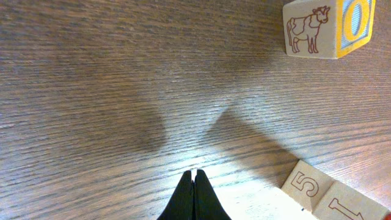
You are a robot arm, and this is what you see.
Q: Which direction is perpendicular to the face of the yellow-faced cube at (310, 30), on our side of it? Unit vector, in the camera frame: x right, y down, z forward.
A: [-0.87, 0.39, -0.32]
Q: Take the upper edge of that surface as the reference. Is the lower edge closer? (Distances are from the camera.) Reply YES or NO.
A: NO
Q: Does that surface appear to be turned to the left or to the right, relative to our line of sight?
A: Left.
